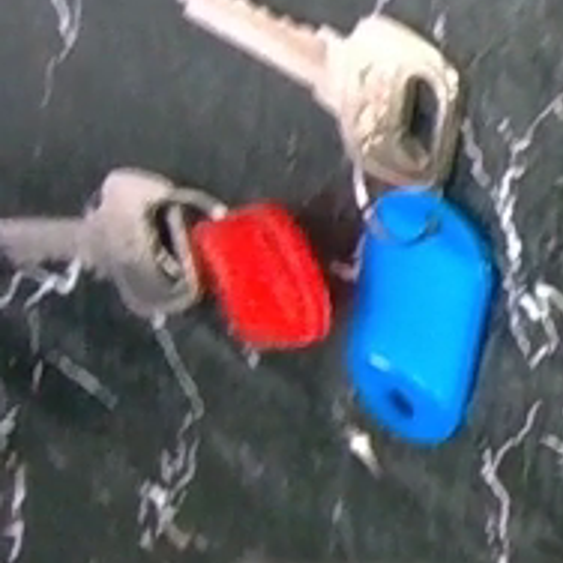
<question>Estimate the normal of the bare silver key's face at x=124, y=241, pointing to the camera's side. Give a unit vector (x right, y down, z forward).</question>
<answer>[-0.82, 0.28, -0.50]</answer>
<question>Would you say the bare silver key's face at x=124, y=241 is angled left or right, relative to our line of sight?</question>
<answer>Left</answer>
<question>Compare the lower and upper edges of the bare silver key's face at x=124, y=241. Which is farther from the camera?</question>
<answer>The lower edge</answer>
